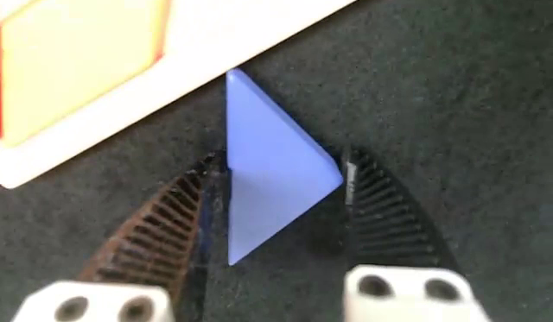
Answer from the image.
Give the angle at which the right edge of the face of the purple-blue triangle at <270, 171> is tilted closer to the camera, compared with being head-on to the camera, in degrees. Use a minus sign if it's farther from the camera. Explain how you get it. Normal (right, down, forward): [0.08, 0.50, -0.86]
Result: -5
